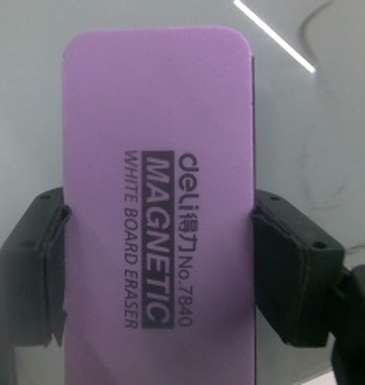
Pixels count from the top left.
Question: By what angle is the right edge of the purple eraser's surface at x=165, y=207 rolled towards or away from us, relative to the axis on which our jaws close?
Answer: Towards us by 6 deg.

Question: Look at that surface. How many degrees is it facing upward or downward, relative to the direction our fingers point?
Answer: Upward by 18 deg.

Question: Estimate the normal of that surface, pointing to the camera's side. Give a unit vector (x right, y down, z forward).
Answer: (0.06, -0.01, -1.00)

